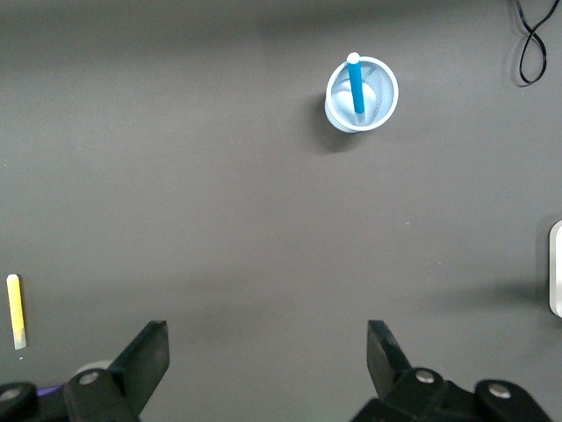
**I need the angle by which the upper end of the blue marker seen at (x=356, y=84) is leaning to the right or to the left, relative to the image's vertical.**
7° left

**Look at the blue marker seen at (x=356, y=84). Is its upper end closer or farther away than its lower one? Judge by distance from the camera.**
closer

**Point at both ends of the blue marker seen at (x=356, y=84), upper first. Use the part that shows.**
(x=352, y=52) and (x=360, y=113)

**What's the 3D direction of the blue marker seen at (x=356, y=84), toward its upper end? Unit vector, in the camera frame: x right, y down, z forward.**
x=-0.28, y=-0.40, z=-0.87

